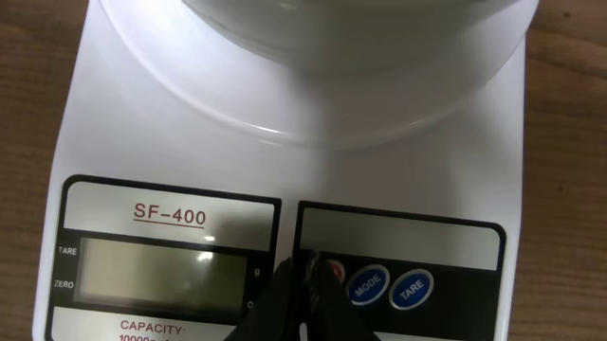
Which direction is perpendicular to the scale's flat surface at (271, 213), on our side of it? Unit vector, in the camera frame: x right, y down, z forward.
x=0.03, y=-0.04, z=-1.00
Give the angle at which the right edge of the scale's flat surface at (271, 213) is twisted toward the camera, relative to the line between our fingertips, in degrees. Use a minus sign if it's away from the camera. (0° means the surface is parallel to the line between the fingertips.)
-2
